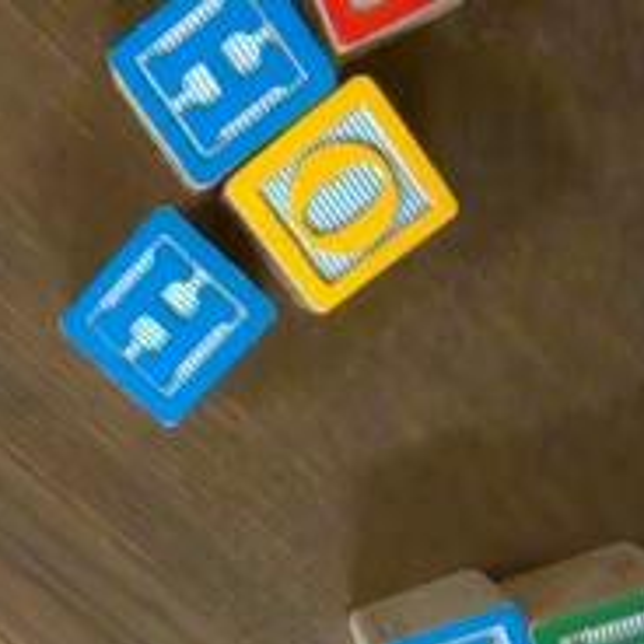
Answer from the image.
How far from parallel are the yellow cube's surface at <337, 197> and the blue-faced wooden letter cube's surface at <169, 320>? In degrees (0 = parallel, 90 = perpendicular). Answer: 3 degrees.
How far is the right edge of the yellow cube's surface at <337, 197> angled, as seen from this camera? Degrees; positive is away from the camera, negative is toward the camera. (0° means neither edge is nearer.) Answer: 7
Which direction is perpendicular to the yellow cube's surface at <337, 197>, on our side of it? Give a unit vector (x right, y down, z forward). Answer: x=0.12, y=0.14, z=-0.98
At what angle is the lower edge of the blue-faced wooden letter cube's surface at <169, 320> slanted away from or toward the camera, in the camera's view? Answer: 5 degrees away from the camera.
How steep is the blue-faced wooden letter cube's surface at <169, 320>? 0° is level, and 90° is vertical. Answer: 4 degrees.
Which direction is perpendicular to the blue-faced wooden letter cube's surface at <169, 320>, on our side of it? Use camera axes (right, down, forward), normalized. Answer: x=0.15, y=0.10, z=-0.98
